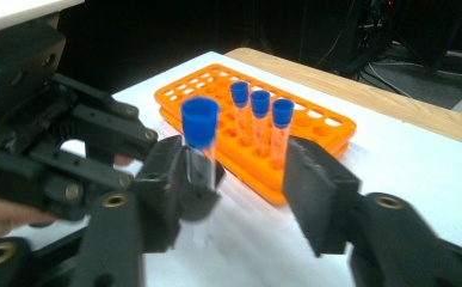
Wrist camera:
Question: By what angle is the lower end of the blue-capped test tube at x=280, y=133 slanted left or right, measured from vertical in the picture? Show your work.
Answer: Ends: lower x=275, y=168; upper x=284, y=98
Result: Left by 7 degrees.

